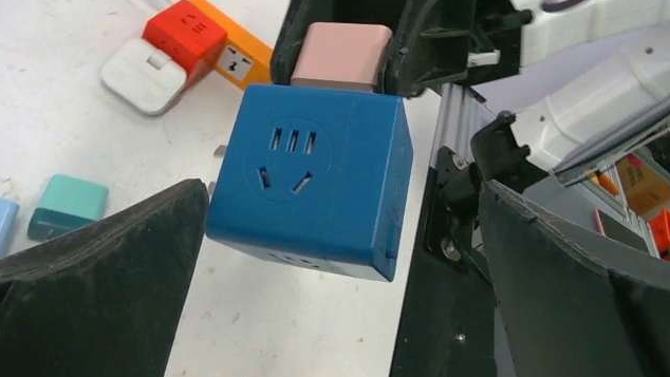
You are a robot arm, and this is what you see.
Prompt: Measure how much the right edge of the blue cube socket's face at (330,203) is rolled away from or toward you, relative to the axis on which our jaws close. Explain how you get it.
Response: Normal (right, down, forward): x=-0.22, y=-0.30, z=-0.93
Line between the fingertips: x=1.00, y=0.01, z=-0.06
Result: toward me by 10 degrees

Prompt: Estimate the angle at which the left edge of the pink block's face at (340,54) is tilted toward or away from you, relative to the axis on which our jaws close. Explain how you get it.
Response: Normal (right, down, forward): x=-0.21, y=-0.37, z=-0.90
Line between the fingertips: x=1.00, y=0.01, z=-0.06
Result: away from me by 9 degrees

